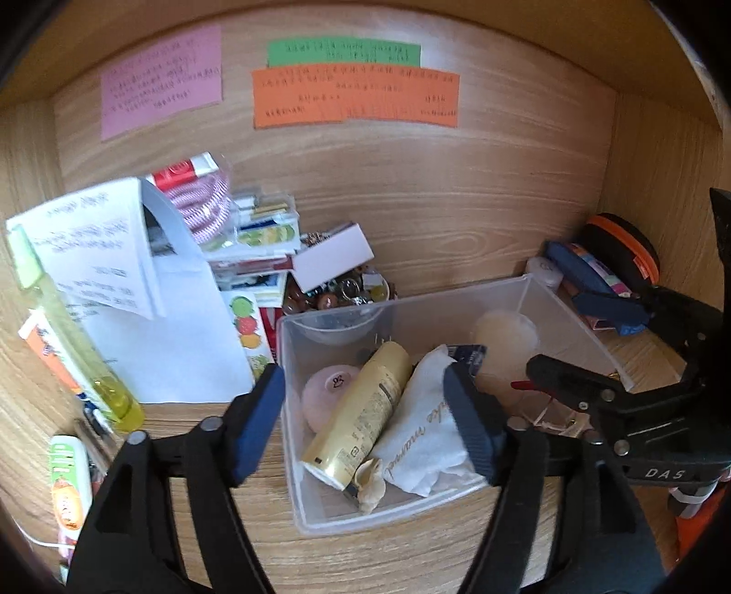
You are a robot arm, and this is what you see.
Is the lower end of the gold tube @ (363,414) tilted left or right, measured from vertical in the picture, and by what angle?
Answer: 31° left
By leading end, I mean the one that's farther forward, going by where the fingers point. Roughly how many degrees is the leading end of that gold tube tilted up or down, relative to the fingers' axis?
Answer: 28° up
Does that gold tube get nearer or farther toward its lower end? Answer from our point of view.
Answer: nearer
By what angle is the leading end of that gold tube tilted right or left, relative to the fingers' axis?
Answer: 31° right
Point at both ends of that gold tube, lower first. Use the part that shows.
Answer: (321,481) and (402,345)
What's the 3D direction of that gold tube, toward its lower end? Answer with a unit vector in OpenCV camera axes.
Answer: [-0.46, 0.60, -0.65]
